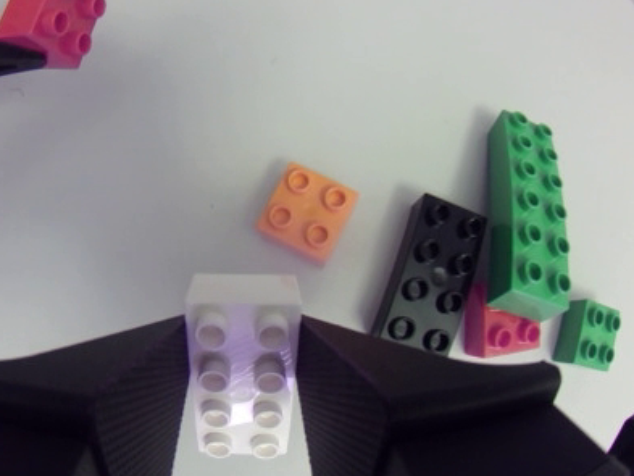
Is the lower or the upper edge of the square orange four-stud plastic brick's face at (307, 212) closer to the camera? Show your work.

Normal (right, down, forward): [0.03, -0.21, -0.98]
Result: the lower edge

